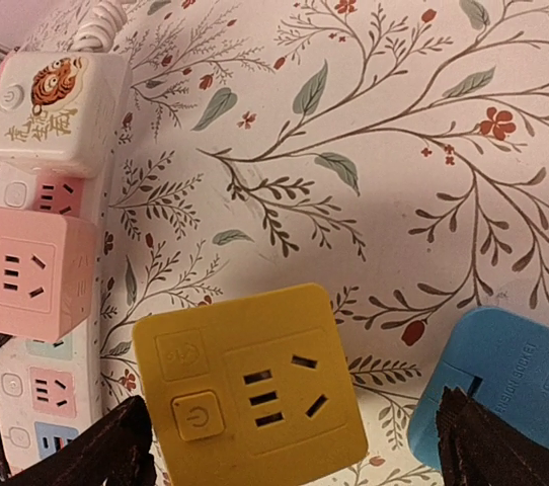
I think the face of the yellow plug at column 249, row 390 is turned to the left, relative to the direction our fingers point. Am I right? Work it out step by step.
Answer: Normal (right, down, forward): (0.21, -0.29, -0.93)
Fingers: (0.04, -0.43, 0.90)
Result: no
